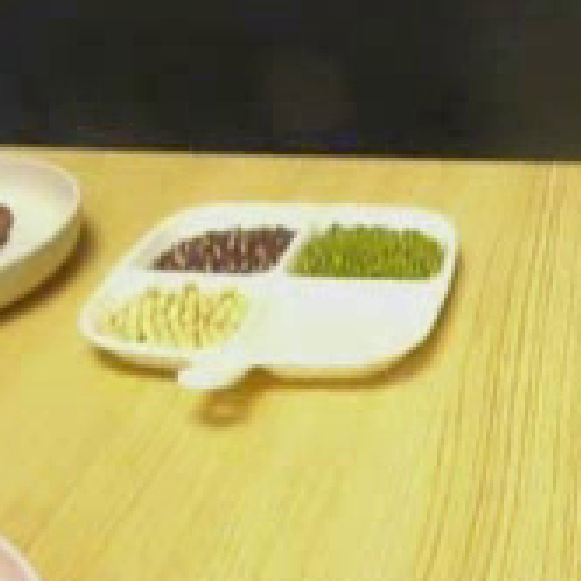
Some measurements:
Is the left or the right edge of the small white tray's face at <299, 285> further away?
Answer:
The left edge
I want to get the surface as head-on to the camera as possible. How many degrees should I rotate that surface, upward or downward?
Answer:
Turn it downward by 61°
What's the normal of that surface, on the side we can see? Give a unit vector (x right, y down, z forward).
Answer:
x=-0.11, y=-0.86, z=-0.49
